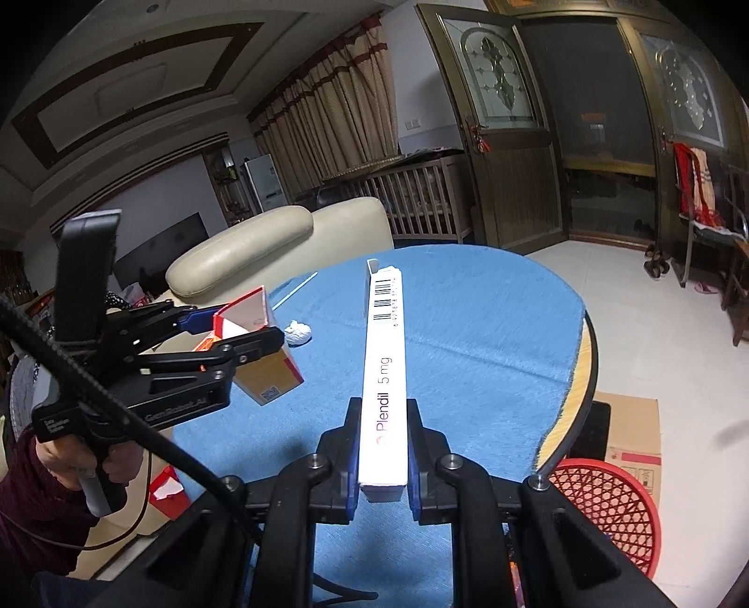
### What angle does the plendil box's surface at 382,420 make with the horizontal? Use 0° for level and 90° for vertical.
18°

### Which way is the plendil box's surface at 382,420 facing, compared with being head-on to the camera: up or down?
up

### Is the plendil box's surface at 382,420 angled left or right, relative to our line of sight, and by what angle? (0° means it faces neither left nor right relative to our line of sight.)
left by 3°

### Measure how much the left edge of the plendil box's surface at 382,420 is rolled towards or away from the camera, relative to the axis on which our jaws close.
away by 3°

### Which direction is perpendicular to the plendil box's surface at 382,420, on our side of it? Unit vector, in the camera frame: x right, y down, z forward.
x=-0.07, y=-0.75, z=-0.65

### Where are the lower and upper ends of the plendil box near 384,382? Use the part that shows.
379,502 and 389,261

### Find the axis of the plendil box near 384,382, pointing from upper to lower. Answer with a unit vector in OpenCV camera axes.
x=-0.06, y=0.67, z=-0.74

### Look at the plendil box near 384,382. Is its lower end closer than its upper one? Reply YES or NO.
YES

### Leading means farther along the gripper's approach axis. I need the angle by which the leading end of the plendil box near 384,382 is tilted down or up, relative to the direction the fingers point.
up by 32°

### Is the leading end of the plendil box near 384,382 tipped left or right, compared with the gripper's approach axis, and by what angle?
right by 3°

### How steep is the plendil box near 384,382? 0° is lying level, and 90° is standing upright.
14°

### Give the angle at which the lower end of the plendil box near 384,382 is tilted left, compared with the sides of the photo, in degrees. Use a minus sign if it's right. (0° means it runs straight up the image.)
3

